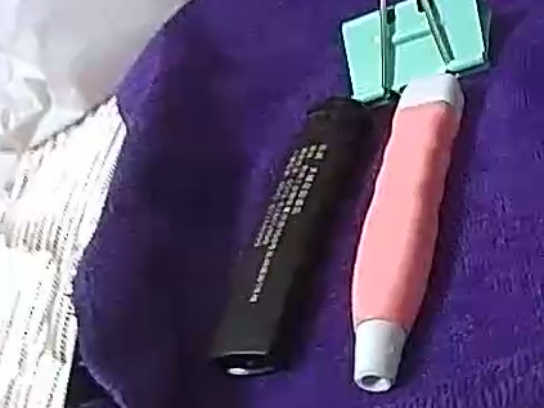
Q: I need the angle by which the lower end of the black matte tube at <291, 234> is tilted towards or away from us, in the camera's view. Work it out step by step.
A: Ends: lower <237, 377>; upper <357, 96>
Axis, upper to lower (right, down, forward): x=-0.36, y=0.74, z=-0.56
Result: 34° towards us.
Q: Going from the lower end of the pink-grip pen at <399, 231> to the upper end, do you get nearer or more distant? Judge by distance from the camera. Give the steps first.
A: Ends: upper <442, 74>; lower <370, 392>
Axis, lower to upper (right, down, forward): x=0.26, y=-0.76, z=0.60
Result: More distant.
